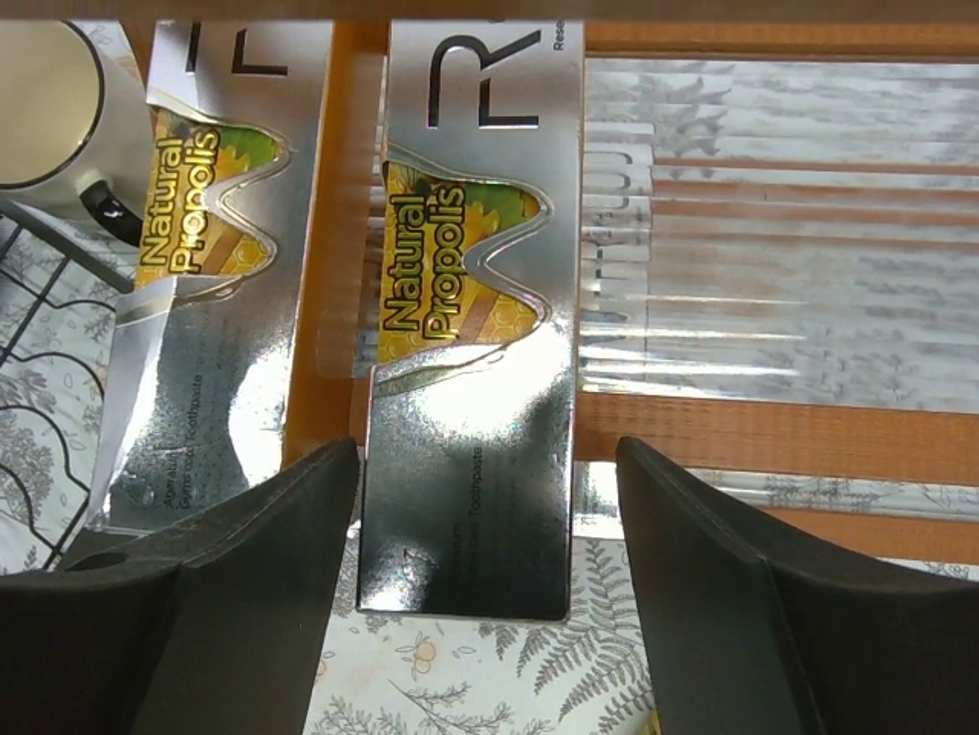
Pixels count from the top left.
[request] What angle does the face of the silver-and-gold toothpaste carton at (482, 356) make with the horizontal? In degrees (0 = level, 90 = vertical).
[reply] 1 degree.
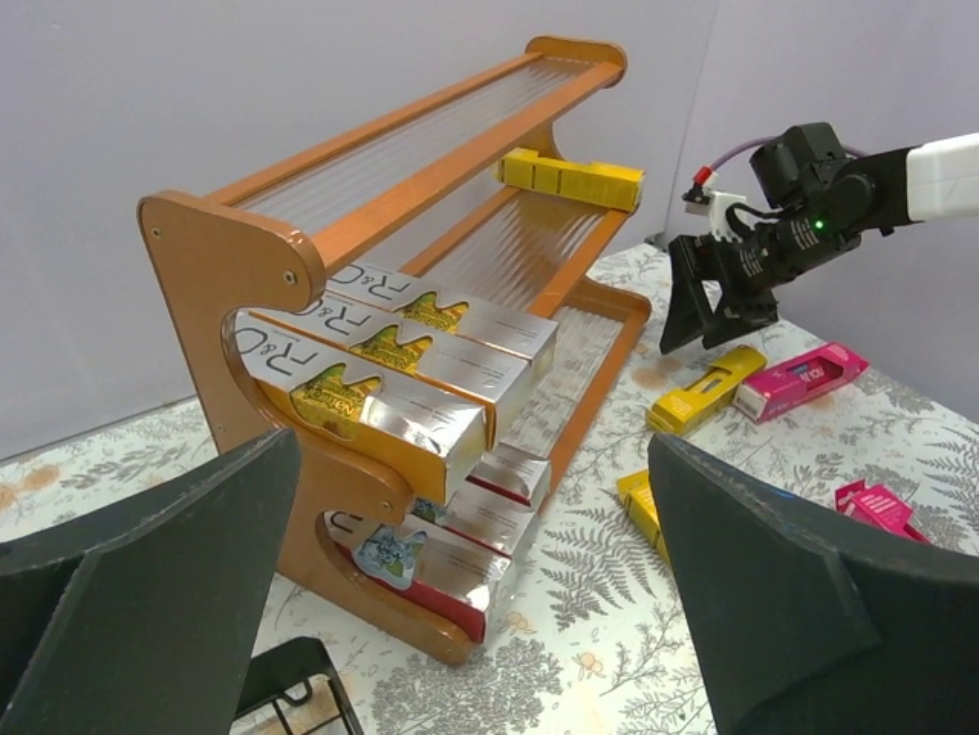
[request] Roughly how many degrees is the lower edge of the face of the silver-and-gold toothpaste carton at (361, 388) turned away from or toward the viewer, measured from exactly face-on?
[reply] 49 degrees toward.
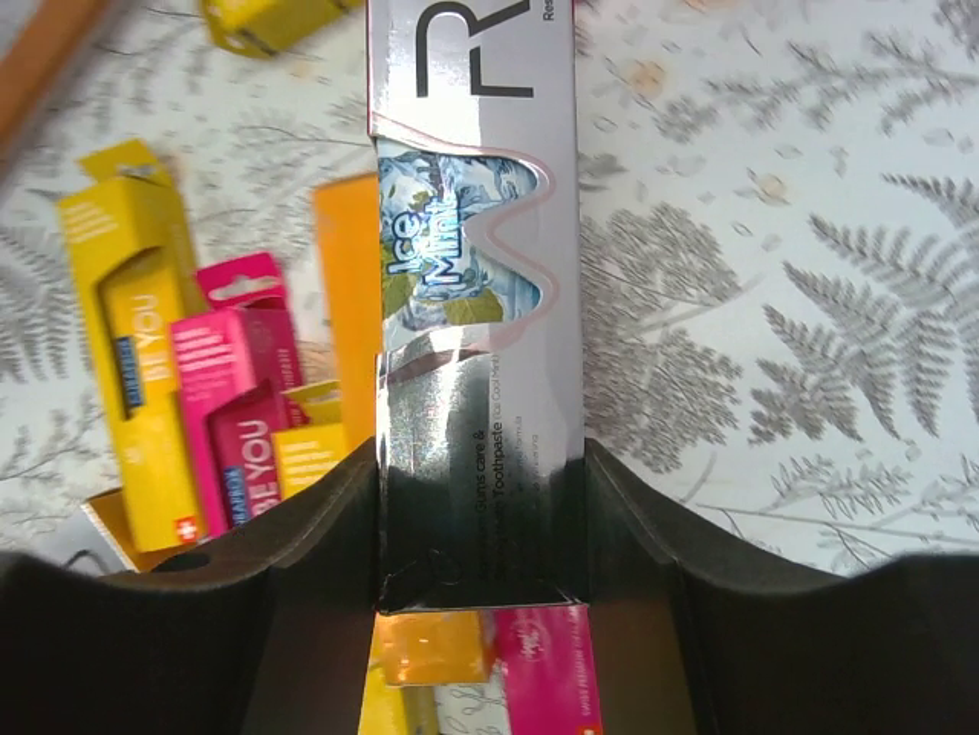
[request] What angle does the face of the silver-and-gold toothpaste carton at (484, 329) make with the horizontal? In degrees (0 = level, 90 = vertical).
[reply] 16 degrees.
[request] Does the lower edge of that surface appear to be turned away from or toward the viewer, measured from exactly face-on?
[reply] Toward.
